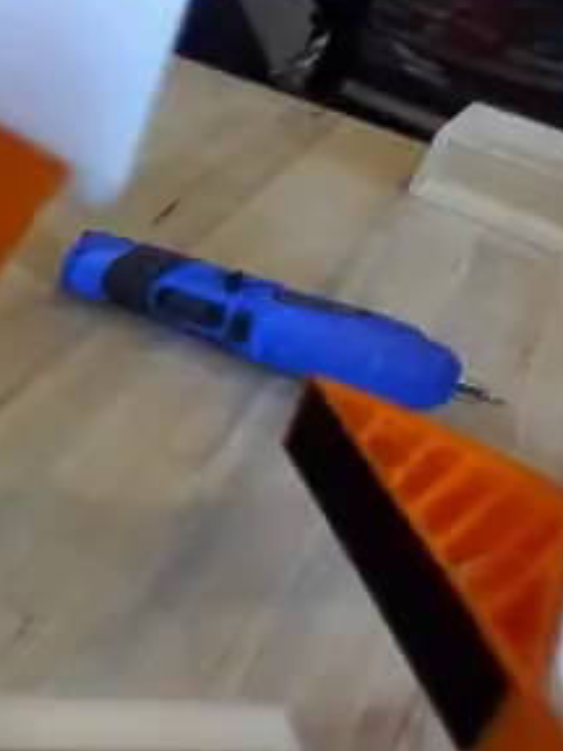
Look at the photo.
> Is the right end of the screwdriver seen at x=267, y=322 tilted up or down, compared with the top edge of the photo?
down
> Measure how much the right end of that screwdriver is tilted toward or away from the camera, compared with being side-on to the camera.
2 deg away
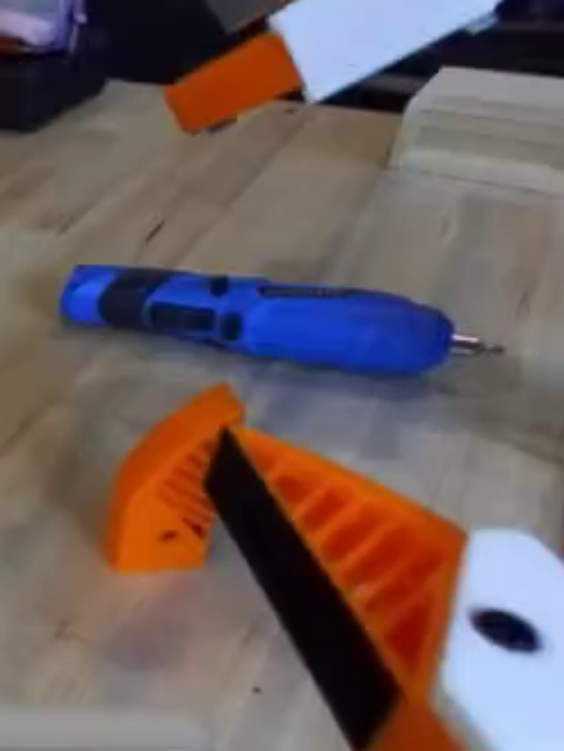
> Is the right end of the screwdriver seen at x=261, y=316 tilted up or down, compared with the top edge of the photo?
down
